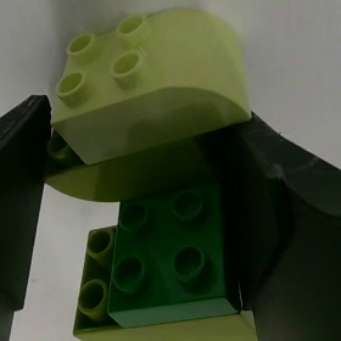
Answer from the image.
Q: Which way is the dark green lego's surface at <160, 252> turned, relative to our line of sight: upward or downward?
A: up
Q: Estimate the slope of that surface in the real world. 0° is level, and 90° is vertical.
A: 88 degrees
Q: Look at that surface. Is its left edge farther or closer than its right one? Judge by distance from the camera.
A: farther
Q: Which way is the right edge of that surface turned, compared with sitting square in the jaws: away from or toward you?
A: toward
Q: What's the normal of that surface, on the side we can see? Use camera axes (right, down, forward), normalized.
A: [-0.40, -0.52, -0.76]
